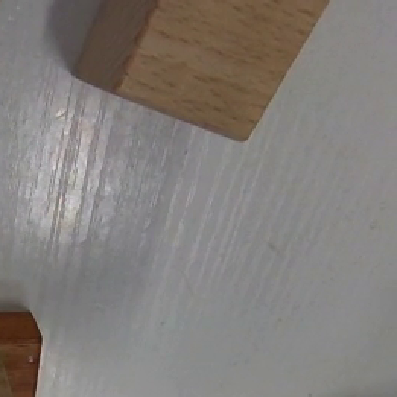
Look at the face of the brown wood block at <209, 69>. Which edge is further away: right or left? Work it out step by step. Normal (right, down, forward): x=0.38, y=0.34, z=-0.86
Result: the right edge
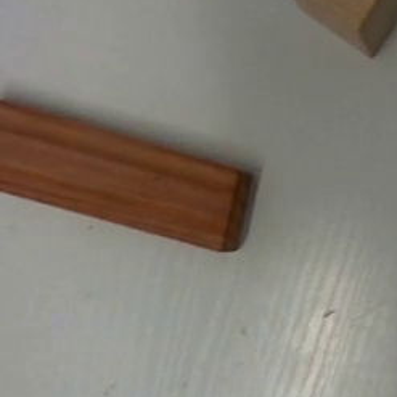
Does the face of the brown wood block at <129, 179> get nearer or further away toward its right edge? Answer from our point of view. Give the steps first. Normal (right, down, forward): x=-0.37, y=-0.05, z=-0.93
Result: nearer
